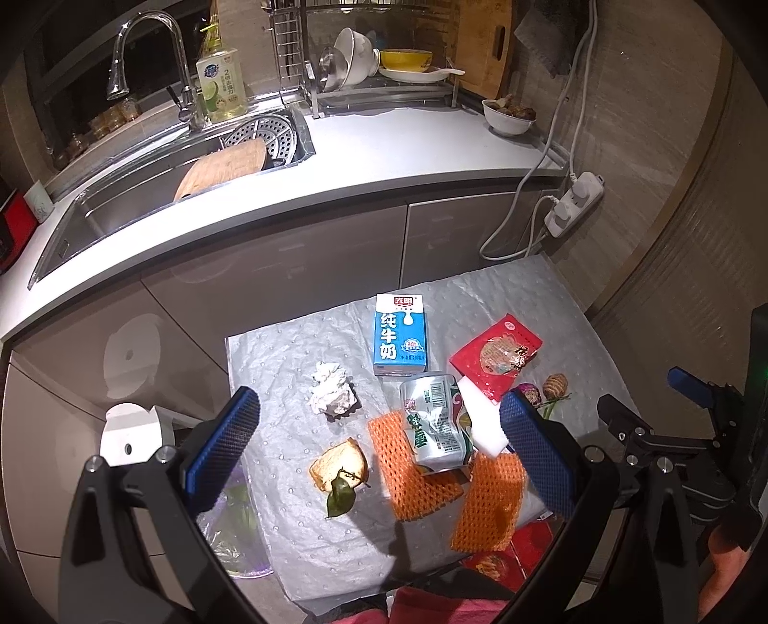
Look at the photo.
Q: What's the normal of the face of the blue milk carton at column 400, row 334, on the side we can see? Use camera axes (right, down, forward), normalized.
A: (0.02, -0.56, -0.83)
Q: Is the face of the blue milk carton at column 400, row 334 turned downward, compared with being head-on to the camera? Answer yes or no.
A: No
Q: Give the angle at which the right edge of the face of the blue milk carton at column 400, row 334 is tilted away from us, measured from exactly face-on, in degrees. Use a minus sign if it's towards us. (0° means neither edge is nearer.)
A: 4
